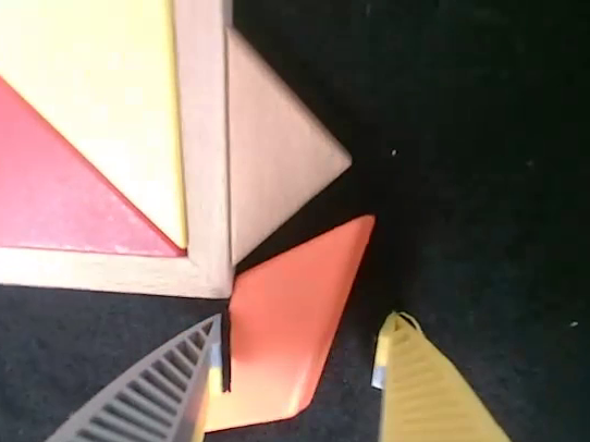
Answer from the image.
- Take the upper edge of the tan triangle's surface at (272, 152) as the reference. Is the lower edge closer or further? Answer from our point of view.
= Further
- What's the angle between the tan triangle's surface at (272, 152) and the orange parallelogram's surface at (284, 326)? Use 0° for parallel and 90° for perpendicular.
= 6 deg
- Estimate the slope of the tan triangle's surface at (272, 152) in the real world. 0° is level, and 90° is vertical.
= 3 deg
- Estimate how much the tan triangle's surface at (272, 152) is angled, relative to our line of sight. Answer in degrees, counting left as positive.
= 5
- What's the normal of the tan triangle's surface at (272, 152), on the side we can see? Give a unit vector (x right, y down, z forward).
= [-0.04, 0.34, -0.94]
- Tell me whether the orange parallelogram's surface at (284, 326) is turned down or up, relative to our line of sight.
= Down
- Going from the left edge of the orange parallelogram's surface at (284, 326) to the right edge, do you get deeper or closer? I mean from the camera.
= Closer
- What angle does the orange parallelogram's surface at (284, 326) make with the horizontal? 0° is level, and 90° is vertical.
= 3 deg
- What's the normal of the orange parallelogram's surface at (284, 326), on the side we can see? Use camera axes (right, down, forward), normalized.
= [-0.12, 0.28, -0.95]
